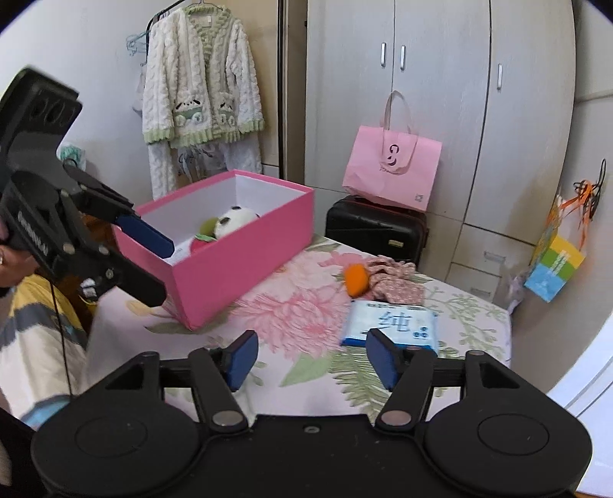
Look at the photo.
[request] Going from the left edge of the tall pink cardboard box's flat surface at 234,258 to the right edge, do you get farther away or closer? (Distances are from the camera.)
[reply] farther away
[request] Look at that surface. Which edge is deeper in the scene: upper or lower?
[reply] lower
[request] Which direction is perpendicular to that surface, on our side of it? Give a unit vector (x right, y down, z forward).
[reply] x=0.82, y=0.34, z=-0.46
